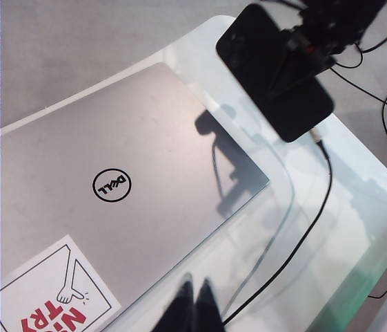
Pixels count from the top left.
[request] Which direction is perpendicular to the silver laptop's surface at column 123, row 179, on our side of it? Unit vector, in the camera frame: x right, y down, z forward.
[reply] x=0.20, y=-0.41, z=-0.89
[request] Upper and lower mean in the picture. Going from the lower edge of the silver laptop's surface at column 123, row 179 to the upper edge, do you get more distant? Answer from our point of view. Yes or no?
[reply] Yes.
